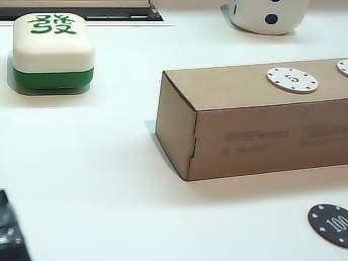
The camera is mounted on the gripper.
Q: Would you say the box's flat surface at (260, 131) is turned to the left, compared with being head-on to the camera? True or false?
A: false
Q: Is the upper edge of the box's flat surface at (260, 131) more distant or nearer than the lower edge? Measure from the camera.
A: nearer
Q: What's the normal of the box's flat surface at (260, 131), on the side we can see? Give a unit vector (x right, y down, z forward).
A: [0.38, 0.56, -0.74]
